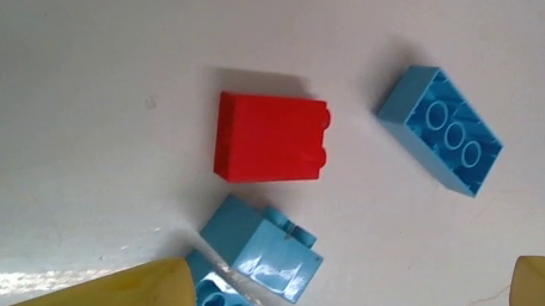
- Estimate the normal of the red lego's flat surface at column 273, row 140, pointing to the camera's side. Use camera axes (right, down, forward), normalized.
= [0.43, 0.20, -0.88]
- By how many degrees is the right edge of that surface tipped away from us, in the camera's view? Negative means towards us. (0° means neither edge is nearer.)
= 26
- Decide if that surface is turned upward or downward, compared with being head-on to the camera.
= down
